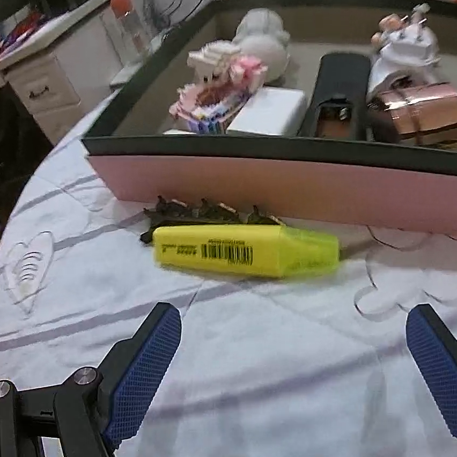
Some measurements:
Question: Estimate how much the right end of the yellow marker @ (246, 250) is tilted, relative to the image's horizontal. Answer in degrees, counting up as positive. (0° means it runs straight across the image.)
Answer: -5

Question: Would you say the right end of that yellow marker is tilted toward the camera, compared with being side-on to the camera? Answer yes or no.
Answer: Yes

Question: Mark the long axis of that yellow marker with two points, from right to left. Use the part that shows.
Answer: (338, 257) and (153, 242)

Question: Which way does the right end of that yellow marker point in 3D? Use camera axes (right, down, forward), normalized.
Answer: x=0.94, y=0.06, z=-0.35

